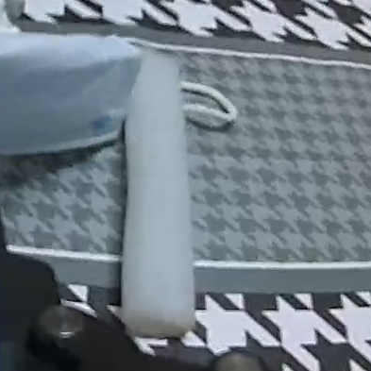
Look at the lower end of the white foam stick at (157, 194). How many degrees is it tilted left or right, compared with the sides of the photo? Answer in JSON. {"direction": "left", "degrees": 1}
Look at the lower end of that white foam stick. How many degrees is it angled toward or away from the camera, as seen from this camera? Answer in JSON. {"direction": "toward", "degrees": 37}
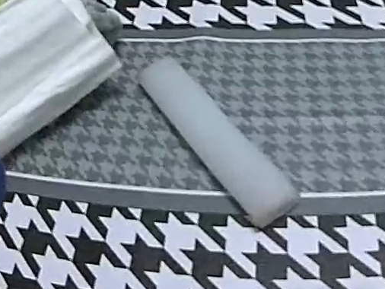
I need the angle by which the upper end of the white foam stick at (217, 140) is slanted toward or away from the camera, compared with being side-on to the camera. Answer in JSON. {"direction": "away", "degrees": 34}
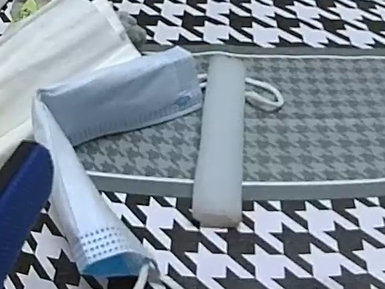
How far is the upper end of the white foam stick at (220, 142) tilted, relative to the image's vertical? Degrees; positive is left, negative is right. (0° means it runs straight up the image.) -4
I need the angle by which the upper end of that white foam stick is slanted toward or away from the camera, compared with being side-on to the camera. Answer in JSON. {"direction": "away", "degrees": 41}
